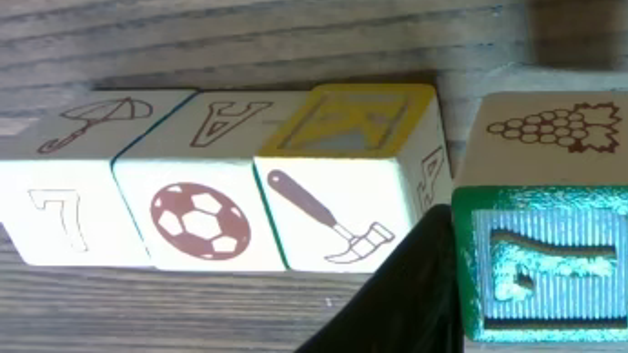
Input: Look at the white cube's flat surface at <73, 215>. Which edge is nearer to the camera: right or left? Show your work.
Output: Normal (right, down, forward): [-0.39, 0.60, -0.70]
Result: Right.
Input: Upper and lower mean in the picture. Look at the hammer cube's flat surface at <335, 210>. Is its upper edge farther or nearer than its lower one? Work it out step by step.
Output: Normal (right, down, forward): [-0.38, 0.58, -0.72]
Result: Nearer.
